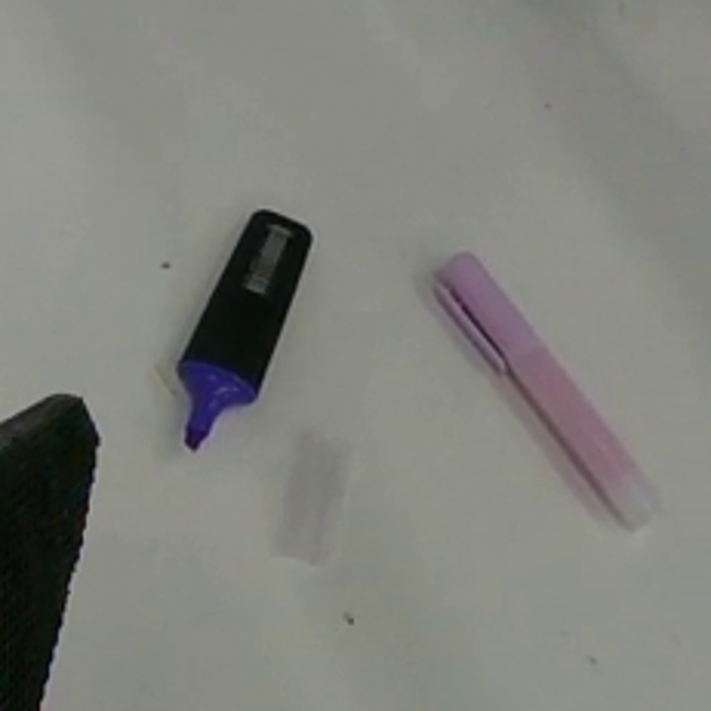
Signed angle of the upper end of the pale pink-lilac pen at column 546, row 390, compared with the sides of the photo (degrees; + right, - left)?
-39
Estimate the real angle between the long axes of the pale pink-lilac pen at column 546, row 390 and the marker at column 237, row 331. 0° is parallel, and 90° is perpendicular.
59 deg
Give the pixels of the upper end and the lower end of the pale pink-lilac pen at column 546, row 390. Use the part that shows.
column 444, row 264 and column 652, row 519
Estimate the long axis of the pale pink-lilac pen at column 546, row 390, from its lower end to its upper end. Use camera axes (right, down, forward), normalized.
[-0.61, -0.77, 0.16]
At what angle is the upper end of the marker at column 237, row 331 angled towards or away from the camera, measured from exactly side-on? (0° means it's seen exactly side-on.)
34 deg away
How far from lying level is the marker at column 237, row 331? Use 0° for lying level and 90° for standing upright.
1 deg
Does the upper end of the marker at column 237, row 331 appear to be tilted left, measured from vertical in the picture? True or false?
false
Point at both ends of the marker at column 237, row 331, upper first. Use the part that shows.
column 288, row 218 and column 186, row 446
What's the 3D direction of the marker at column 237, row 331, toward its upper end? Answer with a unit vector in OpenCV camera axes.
[0.28, -0.77, 0.57]
